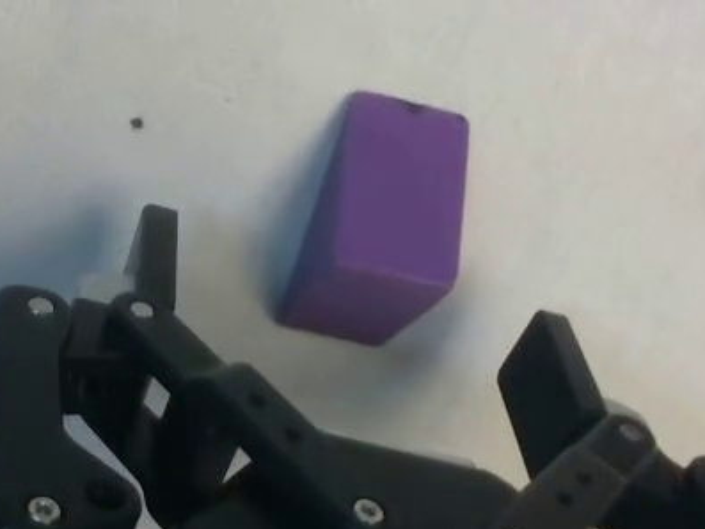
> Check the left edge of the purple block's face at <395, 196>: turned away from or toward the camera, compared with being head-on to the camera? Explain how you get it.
Normal (right, down, forward): [0.32, -0.34, -0.88]
Result: toward
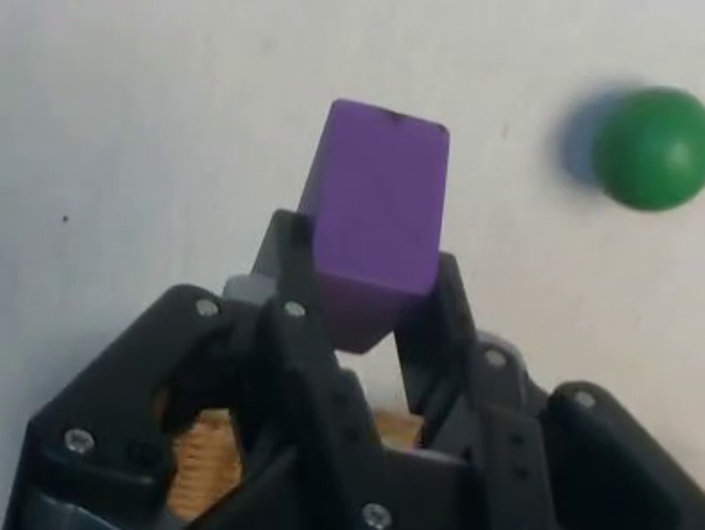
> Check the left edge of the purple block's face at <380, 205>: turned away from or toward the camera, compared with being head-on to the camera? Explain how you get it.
Normal (right, down, forward): [0.22, -0.48, -0.85]
Result: toward
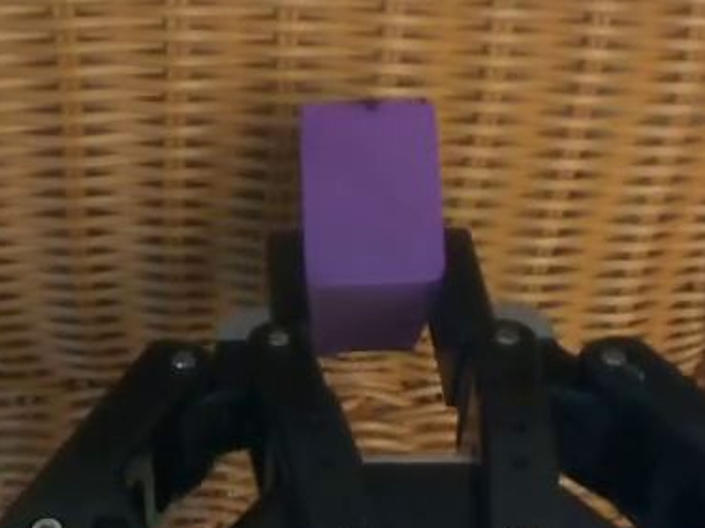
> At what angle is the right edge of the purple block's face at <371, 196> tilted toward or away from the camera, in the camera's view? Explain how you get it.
Normal (right, down, forward): [0.06, -0.50, -0.87]
Result: 5° away
